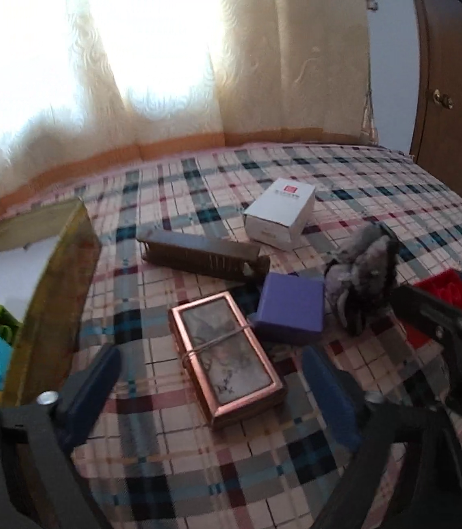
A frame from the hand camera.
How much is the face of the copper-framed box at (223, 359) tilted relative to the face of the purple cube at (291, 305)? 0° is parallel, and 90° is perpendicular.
4 degrees.
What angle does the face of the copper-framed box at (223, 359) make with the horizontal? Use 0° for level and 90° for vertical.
3 degrees.
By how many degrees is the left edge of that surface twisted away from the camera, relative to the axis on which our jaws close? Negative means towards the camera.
4
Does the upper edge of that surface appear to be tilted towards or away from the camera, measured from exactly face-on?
Away.
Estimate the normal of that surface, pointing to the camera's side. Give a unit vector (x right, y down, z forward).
(0.00, -0.74, -0.67)
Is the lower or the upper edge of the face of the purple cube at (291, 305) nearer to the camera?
Lower.
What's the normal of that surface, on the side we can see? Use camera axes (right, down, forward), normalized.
(-0.05, -0.70, -0.71)
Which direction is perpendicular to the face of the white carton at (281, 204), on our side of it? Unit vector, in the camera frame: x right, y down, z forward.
(-0.04, -0.68, -0.73)
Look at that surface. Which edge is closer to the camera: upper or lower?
Lower.
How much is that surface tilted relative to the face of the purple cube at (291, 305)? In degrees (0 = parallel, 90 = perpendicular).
2 degrees.
